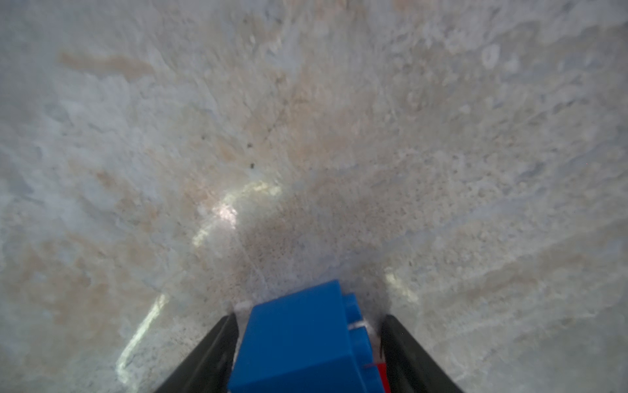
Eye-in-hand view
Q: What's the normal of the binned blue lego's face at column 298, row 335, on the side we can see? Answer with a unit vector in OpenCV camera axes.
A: x=-0.32, y=-0.91, z=-0.27
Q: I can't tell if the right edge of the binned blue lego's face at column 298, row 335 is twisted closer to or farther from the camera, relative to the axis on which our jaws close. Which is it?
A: Closer.
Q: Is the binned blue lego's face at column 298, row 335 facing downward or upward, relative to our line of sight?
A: Up.
